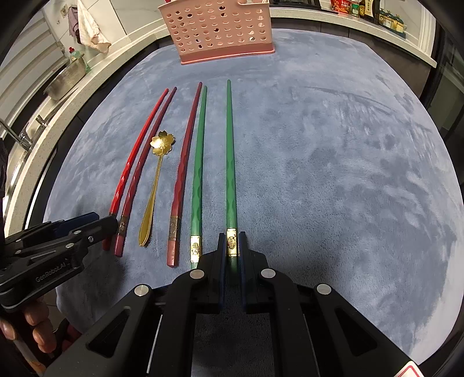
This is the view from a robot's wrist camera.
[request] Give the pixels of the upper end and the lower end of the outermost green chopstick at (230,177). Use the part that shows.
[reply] (228,79) and (232,275)
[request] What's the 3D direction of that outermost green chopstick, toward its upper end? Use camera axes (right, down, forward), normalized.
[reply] (-0.02, -0.88, 0.47)
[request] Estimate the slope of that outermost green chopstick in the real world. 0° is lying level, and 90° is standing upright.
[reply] 1 degree
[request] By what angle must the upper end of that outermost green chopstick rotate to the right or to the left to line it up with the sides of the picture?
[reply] turn it to the right by 1 degree
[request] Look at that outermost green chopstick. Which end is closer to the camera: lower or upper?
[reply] the lower end
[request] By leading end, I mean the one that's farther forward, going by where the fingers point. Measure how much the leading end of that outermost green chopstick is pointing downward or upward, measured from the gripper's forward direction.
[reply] upward by 49 degrees
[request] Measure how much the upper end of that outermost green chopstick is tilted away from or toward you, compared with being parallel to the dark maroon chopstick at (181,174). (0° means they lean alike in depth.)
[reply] 0 degrees
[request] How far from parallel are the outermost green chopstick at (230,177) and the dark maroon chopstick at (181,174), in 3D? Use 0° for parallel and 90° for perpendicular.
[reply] 1 degree
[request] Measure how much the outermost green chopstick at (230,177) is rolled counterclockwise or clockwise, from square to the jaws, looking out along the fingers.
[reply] counterclockwise by 2 degrees
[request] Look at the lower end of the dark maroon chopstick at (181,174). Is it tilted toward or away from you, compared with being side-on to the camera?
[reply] toward me
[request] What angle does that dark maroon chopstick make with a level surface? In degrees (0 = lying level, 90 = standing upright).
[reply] 1 degree
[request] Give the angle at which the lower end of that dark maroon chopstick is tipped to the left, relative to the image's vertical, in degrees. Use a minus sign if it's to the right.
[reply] 9
